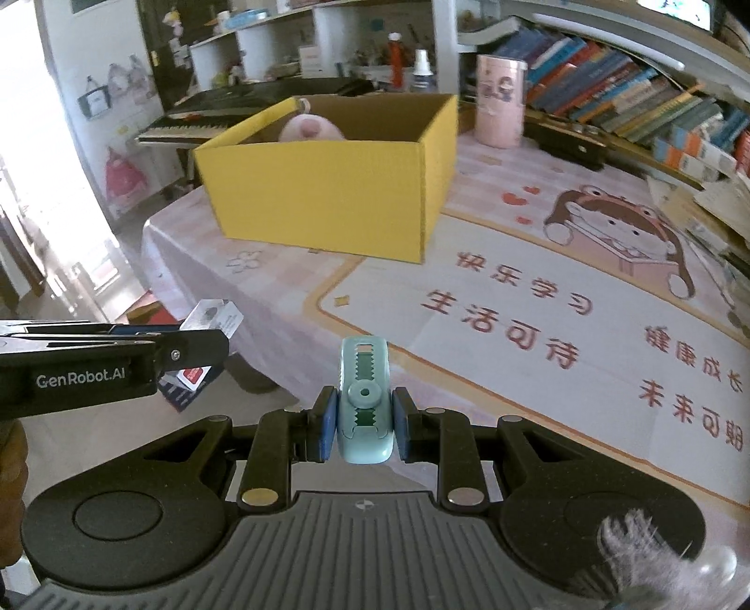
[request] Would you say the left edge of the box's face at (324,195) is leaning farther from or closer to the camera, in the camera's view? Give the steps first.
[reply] Normal (right, down, forward): [-0.32, 0.70, -0.63]
Result: Farther.
